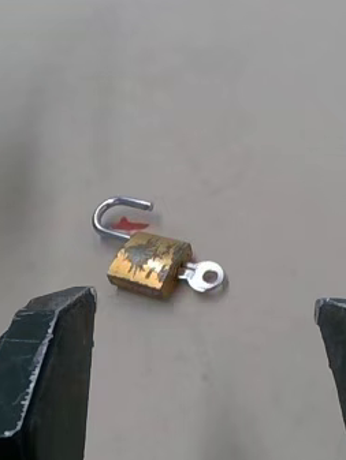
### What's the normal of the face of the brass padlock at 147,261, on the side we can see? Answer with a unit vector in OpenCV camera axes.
(-0.21, -0.72, -0.67)

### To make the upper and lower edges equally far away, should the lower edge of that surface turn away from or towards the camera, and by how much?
Turn it 44 degrees away from the camera.

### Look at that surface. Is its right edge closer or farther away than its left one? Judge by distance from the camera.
Closer.

